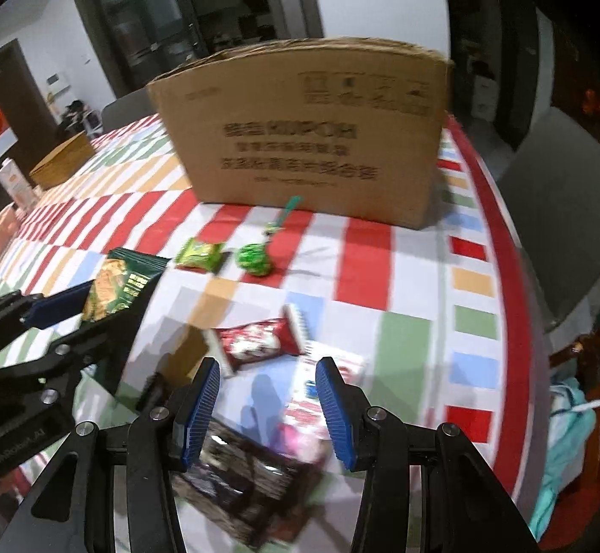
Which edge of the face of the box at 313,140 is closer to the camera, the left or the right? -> Right.
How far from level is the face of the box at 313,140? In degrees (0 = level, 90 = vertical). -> 88°.
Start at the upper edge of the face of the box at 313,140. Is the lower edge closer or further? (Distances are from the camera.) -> Further.
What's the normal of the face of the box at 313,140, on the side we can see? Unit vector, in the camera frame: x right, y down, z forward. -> (-0.30, 0.81, -0.50)
